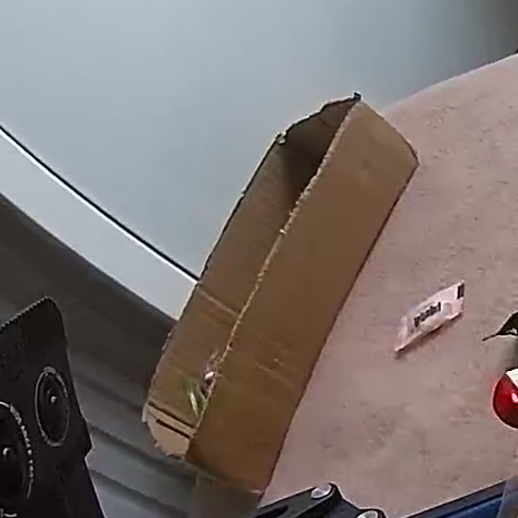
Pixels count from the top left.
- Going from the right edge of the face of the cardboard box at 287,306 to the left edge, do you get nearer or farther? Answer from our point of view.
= Nearer.
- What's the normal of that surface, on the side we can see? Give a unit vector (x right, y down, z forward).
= (0.40, 0.06, -0.92)
